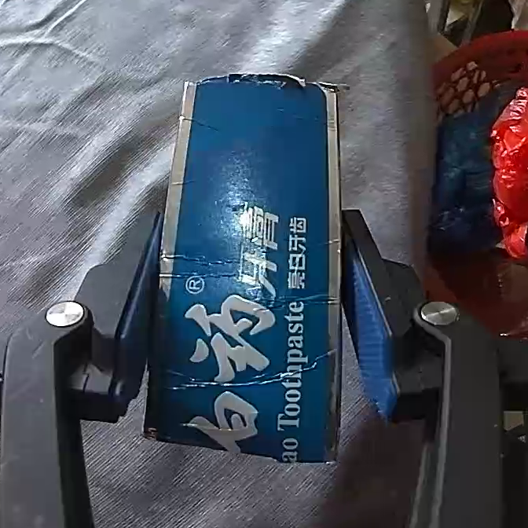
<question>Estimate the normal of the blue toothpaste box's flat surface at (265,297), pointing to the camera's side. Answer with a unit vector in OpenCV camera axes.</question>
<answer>[-0.01, -0.19, -0.98]</answer>
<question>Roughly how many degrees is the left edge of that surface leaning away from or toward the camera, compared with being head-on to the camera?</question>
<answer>0 degrees</answer>
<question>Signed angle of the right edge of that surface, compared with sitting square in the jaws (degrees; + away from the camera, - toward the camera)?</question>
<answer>-4</answer>
